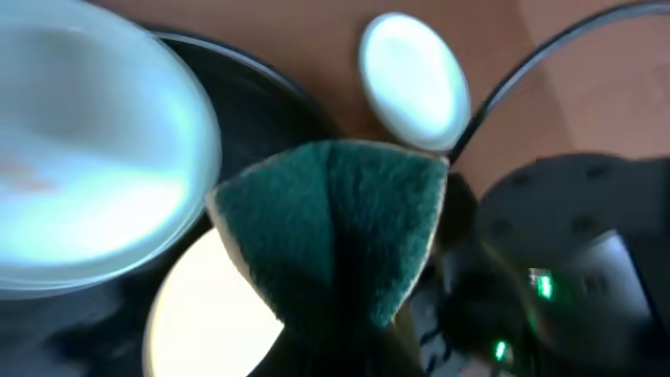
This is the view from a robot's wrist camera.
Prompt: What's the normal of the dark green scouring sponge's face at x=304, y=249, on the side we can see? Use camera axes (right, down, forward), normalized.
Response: x=0.10, y=-0.31, z=-0.95

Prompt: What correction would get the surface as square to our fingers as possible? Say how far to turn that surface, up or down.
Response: Turn it 44 degrees down.

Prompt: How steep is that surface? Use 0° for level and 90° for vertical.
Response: 29 degrees.

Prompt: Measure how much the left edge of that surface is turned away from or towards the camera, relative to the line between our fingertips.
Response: 6 degrees towards.

